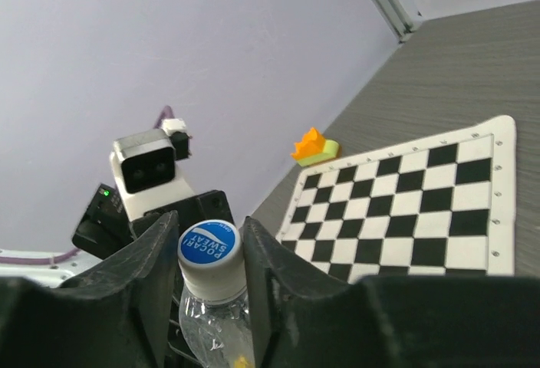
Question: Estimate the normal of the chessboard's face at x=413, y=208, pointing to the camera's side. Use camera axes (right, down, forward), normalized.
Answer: x=-0.64, y=-0.59, z=-0.49

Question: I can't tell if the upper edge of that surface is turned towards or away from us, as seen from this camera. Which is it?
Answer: Away

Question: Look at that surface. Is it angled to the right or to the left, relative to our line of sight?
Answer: Left

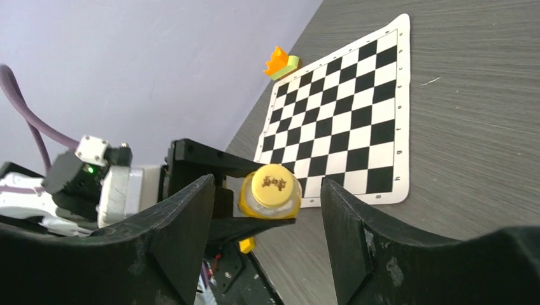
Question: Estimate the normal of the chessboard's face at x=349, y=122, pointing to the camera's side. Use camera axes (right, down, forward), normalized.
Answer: x=-0.71, y=-0.43, z=-0.55

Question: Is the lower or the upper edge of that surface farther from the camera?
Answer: Upper

